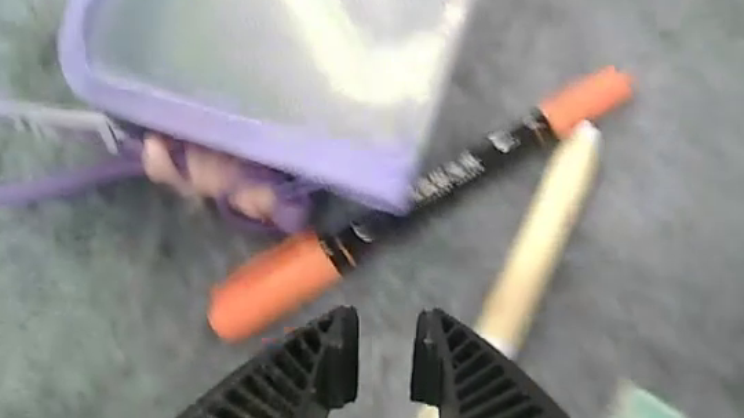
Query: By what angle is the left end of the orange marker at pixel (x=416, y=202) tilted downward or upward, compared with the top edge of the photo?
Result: downward by 31 degrees
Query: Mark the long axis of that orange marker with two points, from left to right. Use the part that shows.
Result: (x=211, y=326) and (x=627, y=73)
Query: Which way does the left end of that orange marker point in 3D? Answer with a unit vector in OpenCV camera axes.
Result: (-0.85, 0.52, 0.02)
